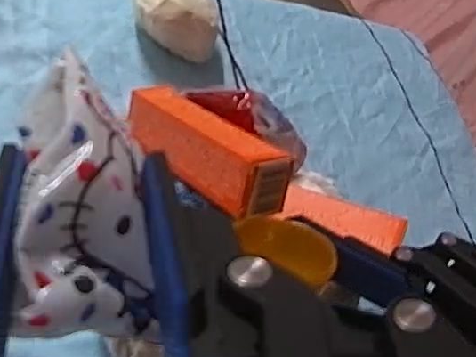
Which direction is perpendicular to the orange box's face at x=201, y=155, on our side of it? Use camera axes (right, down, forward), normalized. x=-0.71, y=-0.01, z=-0.70
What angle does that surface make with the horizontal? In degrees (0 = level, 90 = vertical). 83 degrees
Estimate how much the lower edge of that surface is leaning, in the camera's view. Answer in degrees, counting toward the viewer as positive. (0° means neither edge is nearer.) 4
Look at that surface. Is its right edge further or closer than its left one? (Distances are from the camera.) closer
